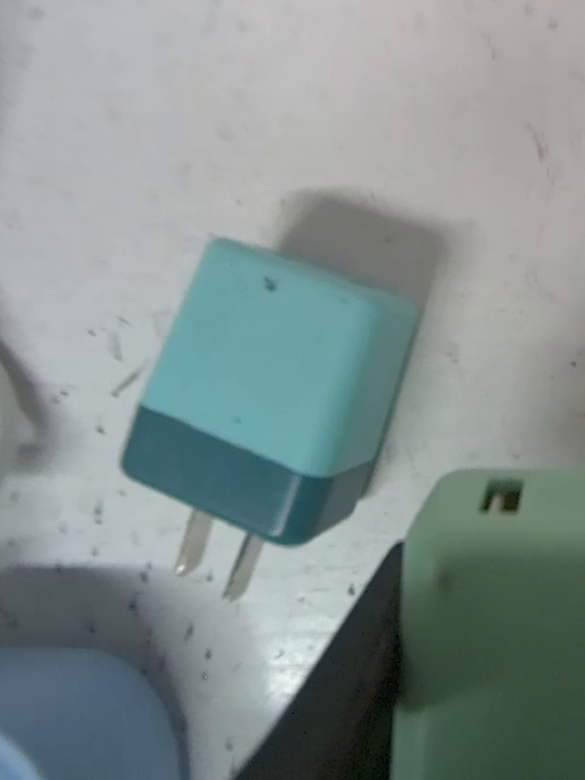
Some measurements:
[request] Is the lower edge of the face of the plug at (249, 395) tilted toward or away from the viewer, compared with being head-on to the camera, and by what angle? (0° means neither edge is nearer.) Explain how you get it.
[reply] Normal (right, down, forward): [-0.52, 0.05, -0.85]
Result: 4° away from the viewer.
